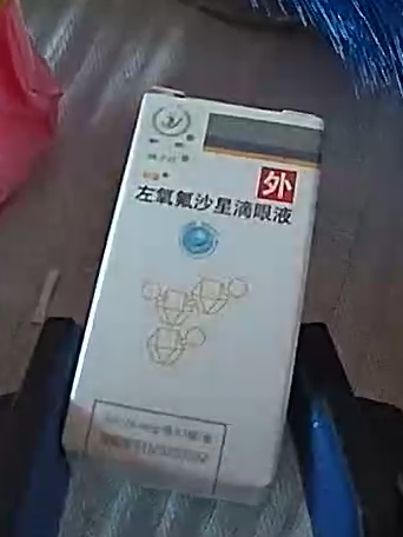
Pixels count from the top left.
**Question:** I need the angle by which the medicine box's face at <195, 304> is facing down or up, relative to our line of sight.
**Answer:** up by 15°

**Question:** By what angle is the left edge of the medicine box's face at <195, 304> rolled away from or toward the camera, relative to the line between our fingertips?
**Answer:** away from the camera by 1°

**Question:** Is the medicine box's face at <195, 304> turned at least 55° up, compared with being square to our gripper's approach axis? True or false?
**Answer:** false

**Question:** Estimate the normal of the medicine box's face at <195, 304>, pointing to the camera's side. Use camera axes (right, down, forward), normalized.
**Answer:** [0.01, -0.31, -0.95]

